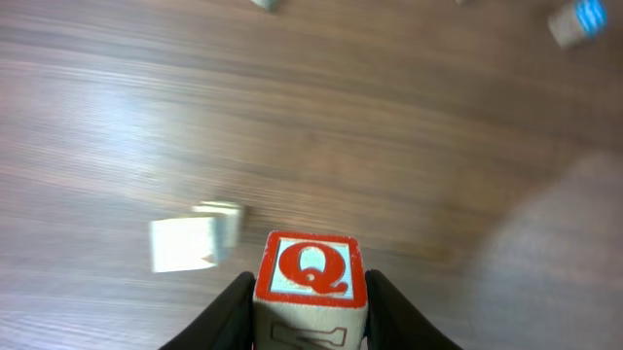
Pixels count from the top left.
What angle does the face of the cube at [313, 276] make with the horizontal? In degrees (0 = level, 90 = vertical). 55 degrees
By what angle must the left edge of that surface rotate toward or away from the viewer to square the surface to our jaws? turn it away from the viewer by 2 degrees
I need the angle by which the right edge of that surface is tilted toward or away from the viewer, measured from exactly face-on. away by 3 degrees
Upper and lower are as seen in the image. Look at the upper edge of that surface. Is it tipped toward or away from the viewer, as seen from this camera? away
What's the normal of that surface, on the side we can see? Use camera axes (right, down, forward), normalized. [0.04, -0.83, -0.56]
